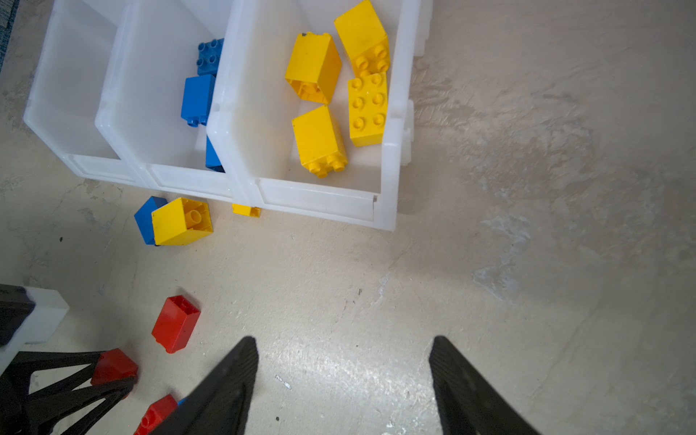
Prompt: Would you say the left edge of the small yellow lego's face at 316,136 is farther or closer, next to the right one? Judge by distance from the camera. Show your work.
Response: Normal (right, down, forward): (-0.26, -0.10, -0.96)
Result: Farther.

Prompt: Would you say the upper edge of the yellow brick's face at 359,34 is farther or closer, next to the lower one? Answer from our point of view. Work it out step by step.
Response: Normal (right, down, forward): (-0.27, -0.09, -0.96)
Result: Farther.

